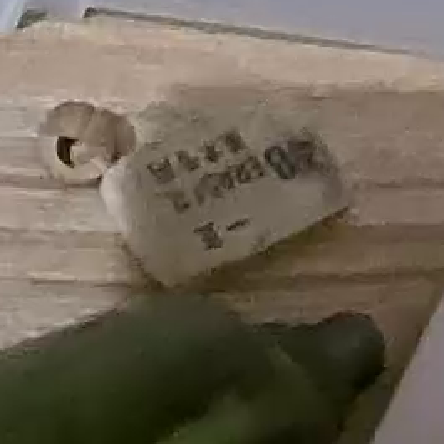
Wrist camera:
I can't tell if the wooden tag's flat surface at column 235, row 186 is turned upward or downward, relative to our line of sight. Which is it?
up
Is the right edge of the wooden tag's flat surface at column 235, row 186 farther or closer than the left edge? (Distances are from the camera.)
farther
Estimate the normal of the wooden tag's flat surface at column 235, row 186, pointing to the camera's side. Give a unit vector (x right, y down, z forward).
x=0.40, y=-0.48, z=-0.79
